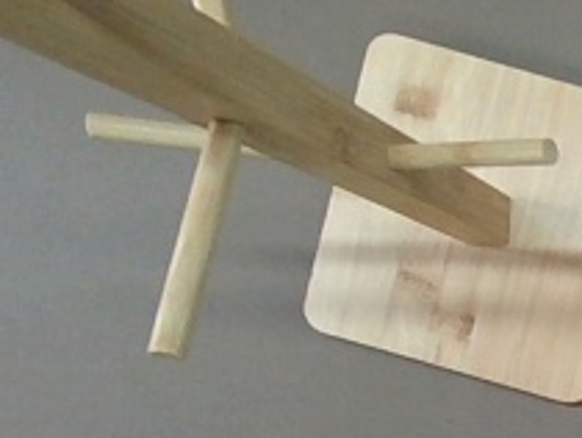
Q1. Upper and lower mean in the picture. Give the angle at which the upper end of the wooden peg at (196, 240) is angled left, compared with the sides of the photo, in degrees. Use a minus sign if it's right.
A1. -15

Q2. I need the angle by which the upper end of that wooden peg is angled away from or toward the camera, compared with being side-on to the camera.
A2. 23° away from the camera

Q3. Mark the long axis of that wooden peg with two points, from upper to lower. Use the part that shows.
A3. (227, 120) and (166, 357)

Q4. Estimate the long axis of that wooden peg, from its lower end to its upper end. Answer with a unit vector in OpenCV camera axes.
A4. (0.24, -0.88, 0.42)

